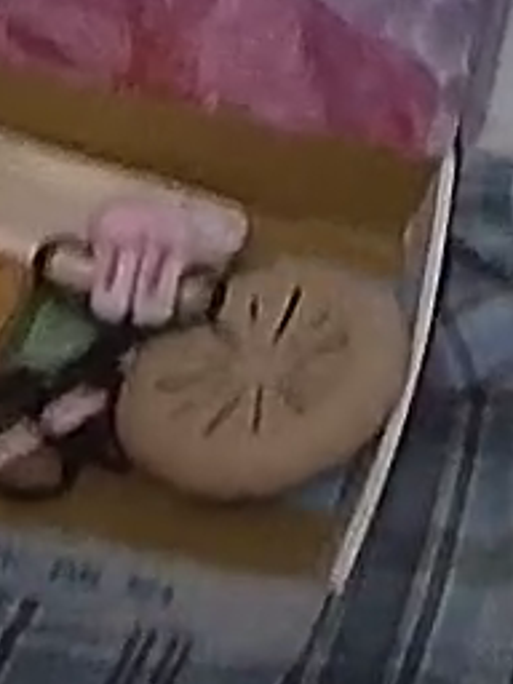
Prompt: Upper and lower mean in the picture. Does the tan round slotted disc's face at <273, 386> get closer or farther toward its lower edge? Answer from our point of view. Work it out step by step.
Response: Normal (right, down, forward): (-0.25, -0.61, -0.75)
Result: closer

